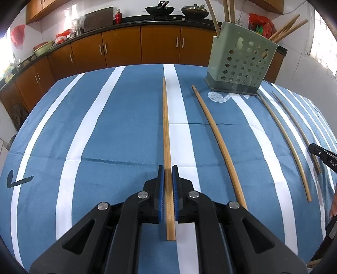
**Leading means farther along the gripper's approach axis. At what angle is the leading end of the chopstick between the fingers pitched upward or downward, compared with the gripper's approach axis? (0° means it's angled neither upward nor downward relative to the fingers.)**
Up by 36 degrees.

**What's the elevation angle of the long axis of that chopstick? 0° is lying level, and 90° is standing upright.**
0 degrees.

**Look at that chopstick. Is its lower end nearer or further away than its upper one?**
Nearer.

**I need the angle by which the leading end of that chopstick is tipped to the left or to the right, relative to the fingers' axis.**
Left by 3 degrees.

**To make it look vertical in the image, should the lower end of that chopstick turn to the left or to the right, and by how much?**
Turn it left by 3 degrees.

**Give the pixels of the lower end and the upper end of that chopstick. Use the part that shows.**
column 171, row 241 and column 163, row 77

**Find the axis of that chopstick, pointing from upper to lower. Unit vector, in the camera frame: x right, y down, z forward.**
[0.04, 0.78, -0.62]

